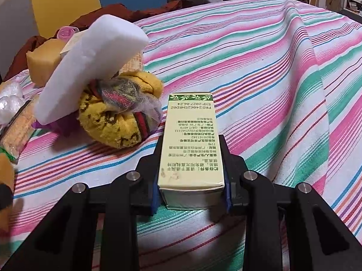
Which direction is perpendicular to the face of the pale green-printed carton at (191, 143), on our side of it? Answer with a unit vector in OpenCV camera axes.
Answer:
(-0.07, -0.64, -0.77)
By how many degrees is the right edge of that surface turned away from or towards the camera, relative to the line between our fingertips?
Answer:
3 deg towards the camera.
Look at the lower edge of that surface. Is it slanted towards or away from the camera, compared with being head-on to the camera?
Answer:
Towards the camera.
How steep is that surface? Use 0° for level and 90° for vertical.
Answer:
4 deg.
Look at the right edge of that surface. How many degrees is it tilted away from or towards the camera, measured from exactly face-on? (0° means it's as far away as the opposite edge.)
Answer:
2 deg towards the camera.
